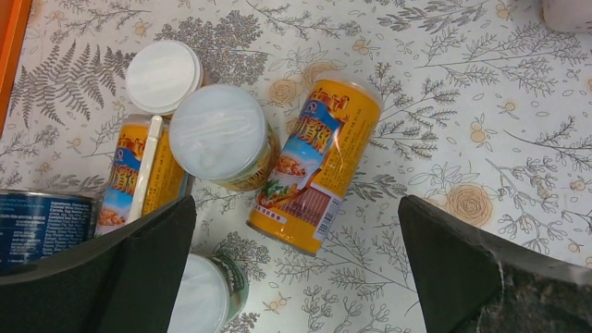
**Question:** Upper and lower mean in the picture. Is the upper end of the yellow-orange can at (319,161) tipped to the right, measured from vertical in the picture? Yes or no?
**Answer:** Yes

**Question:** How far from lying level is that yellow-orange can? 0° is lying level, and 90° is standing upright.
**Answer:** 0 degrees

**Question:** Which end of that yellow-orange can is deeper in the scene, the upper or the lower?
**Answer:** The upper end

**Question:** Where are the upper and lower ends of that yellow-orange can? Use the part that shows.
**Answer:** (354,78) and (285,243)

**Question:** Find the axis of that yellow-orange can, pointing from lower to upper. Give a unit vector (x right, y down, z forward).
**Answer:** x=0.39, y=-0.91, z=0.12

